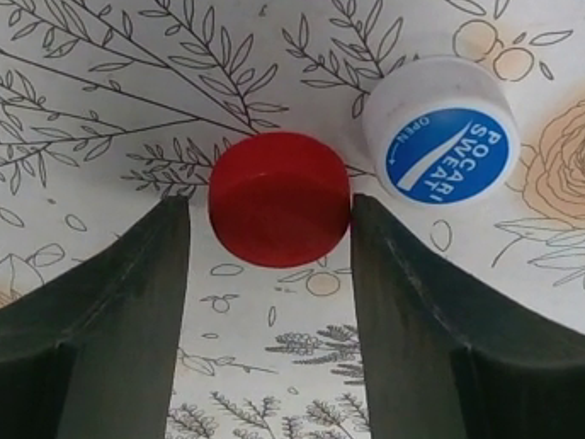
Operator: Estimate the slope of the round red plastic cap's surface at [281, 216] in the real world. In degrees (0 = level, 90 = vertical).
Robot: 12 degrees.
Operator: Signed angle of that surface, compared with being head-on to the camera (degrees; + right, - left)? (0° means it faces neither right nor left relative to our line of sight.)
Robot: 5
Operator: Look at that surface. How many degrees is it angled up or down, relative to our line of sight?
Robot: Down by 32 degrees.
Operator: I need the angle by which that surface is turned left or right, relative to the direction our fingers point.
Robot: Right by 5 degrees.
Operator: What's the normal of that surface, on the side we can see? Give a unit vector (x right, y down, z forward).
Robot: x=0.09, y=0.53, z=-0.84
